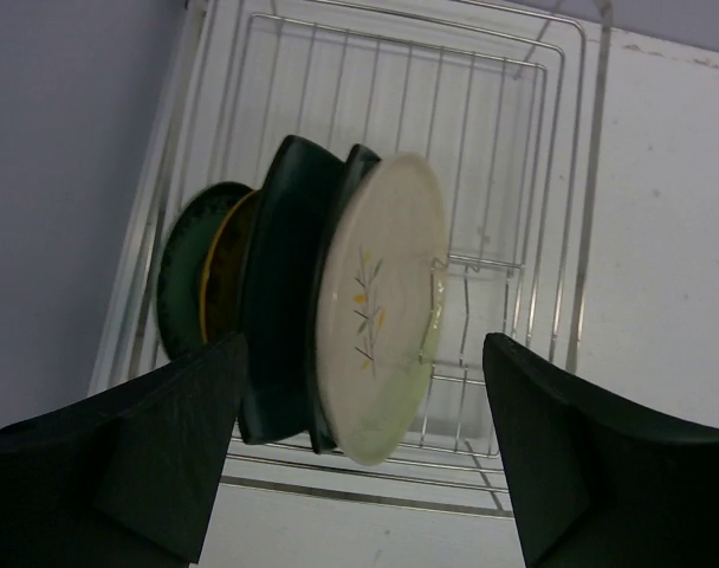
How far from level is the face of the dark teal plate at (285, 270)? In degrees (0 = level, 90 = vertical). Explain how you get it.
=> Normal (right, down, forward): [0.66, 0.05, -0.75]
Up: [0.01, -0.07, -1.00]
Result: 41 degrees
